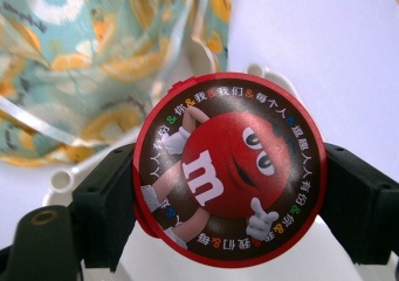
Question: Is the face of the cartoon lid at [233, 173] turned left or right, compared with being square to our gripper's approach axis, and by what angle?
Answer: 0 degrees

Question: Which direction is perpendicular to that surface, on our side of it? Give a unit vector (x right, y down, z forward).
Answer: [-0.02, -0.05, -1.00]

